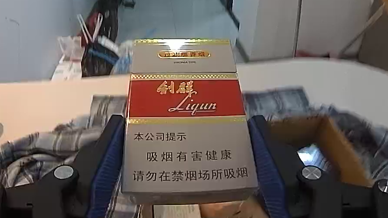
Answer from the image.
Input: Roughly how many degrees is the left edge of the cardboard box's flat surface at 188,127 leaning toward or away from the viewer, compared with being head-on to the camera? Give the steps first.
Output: Normal (right, down, forward): [0.07, -0.51, -0.86]
Result: toward by 3°
